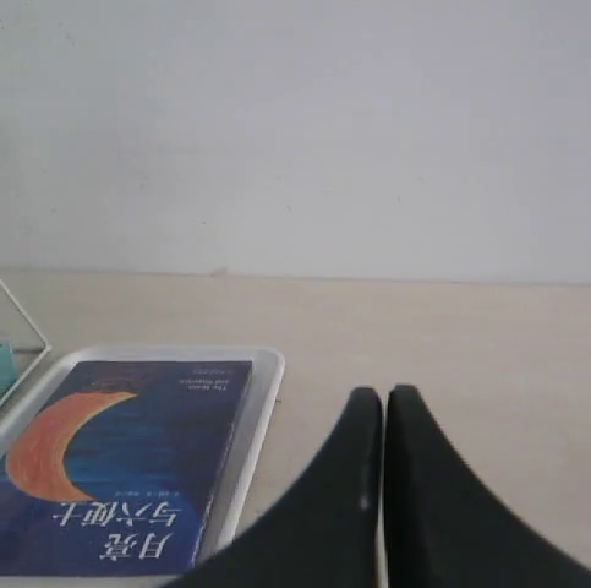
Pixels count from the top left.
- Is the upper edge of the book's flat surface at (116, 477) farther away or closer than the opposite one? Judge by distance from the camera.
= Farther away
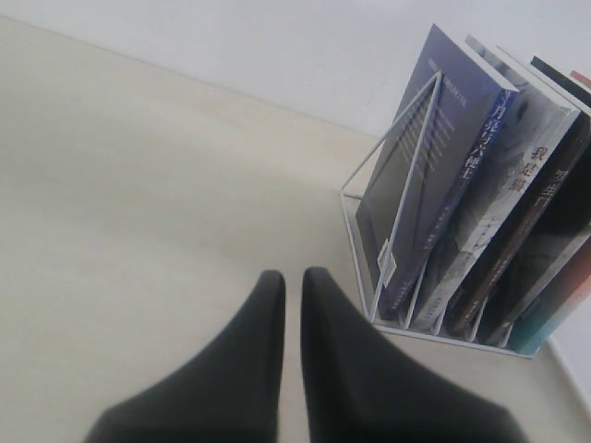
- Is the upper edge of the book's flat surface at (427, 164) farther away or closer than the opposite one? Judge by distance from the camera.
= Farther away
